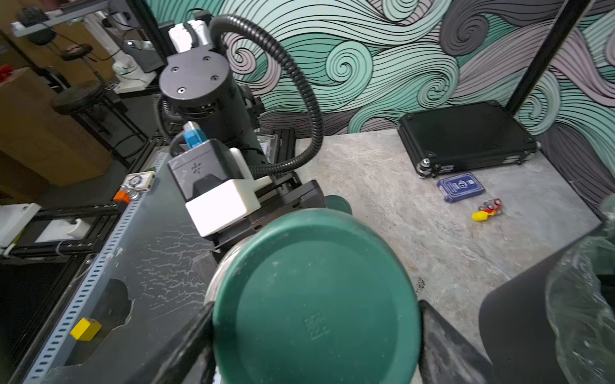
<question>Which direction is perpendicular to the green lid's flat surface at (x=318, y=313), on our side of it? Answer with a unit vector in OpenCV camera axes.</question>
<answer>(-0.06, 0.01, -1.00)</answer>
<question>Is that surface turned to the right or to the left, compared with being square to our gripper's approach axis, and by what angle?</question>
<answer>to the left by 2 degrees</answer>
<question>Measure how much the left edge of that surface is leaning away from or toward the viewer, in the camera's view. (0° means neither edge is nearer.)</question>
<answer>away from the viewer by 1 degree</answer>
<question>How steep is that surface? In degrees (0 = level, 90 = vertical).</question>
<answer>38 degrees</answer>
